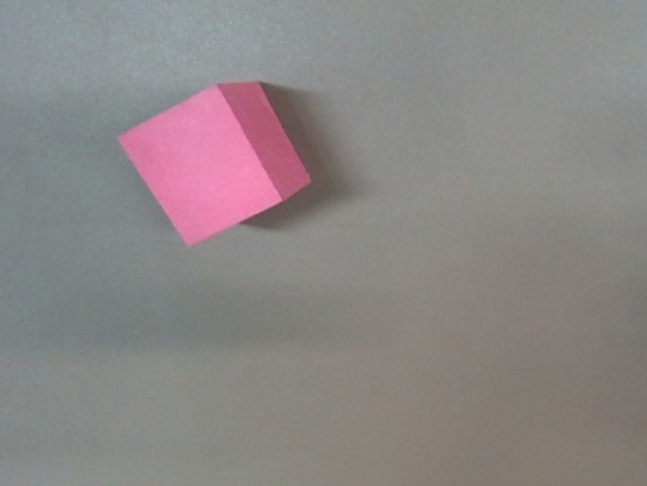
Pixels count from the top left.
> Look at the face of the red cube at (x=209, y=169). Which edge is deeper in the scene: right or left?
Left.
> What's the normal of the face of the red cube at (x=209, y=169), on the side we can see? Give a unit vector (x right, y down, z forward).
x=-0.25, y=0.26, z=-0.93
